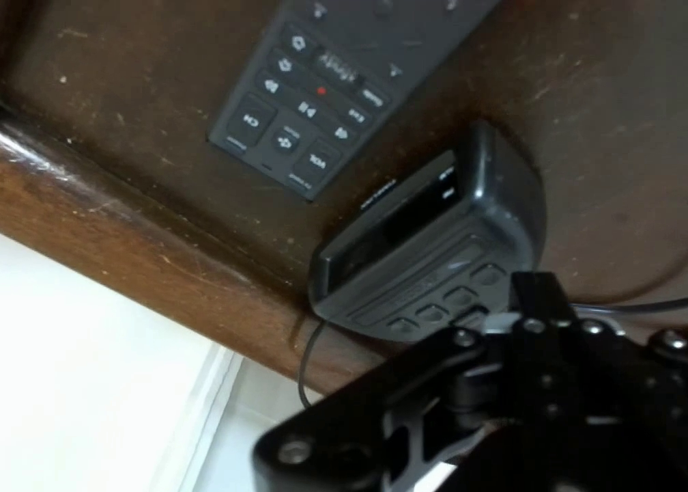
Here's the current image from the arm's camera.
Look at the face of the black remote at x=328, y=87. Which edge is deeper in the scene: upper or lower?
the lower edge
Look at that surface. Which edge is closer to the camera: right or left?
the right edge
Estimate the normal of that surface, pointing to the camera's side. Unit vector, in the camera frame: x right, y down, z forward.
[-0.20, 0.74, -0.64]
